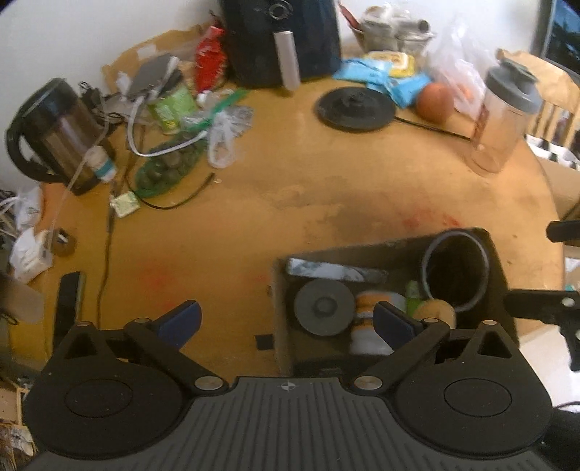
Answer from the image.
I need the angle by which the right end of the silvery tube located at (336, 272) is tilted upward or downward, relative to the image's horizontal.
6° down
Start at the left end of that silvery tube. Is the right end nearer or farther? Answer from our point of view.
Farther
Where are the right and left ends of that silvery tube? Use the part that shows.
(387, 277) and (286, 266)
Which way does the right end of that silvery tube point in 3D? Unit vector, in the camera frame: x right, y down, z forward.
(0.92, 0.16, 0.37)
